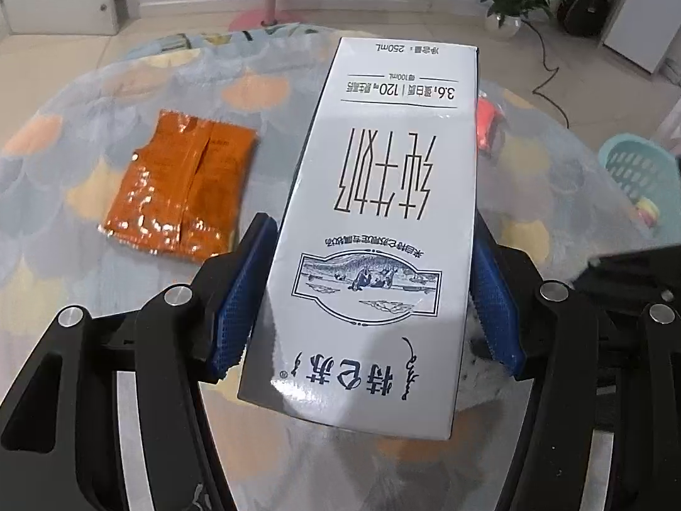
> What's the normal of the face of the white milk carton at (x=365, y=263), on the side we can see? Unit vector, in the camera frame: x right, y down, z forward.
(-0.14, -0.28, -0.95)
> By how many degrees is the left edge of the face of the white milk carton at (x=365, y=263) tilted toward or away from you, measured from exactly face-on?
5 degrees away
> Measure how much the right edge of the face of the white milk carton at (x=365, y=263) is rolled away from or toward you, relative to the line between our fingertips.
5 degrees toward
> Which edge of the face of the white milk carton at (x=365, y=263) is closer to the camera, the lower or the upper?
Lower
